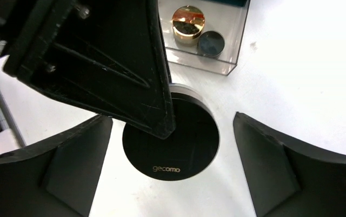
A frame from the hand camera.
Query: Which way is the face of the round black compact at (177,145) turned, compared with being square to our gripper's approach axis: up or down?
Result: up
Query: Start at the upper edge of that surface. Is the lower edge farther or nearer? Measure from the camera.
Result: farther
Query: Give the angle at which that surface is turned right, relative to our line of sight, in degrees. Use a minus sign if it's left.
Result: 6
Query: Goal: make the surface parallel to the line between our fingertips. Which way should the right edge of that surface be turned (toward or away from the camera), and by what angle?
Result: turn it 4° toward the camera
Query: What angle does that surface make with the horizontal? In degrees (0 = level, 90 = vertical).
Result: 32°
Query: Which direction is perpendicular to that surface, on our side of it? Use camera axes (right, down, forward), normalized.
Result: [0.07, 0.41, -0.91]
